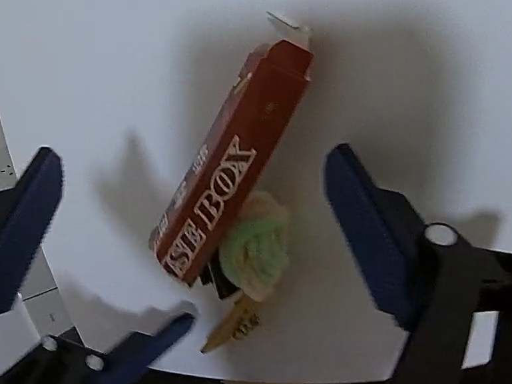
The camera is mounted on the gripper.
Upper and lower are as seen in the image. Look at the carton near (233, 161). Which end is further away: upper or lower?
The lower end.
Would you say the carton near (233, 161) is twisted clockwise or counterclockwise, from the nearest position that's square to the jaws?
Clockwise.
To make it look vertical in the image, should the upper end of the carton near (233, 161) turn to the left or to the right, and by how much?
Turn it to the left by 28 deg.
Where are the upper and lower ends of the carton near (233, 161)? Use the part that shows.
(293, 42) and (169, 276)
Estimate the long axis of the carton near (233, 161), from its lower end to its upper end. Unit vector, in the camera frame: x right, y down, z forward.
x=0.45, y=-0.83, z=-0.32
